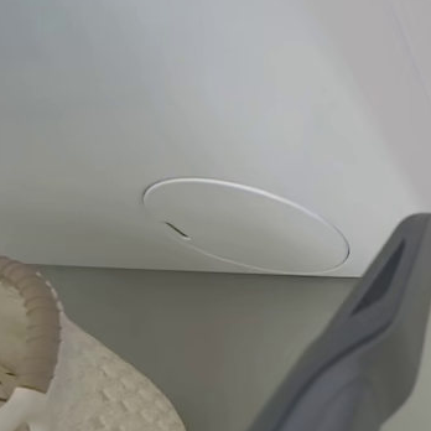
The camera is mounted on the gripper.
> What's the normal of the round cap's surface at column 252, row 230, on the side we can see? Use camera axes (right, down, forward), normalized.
x=-0.34, y=0.86, z=-0.38
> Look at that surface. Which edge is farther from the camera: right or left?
The left edge
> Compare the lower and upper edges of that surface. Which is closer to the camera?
The upper edge
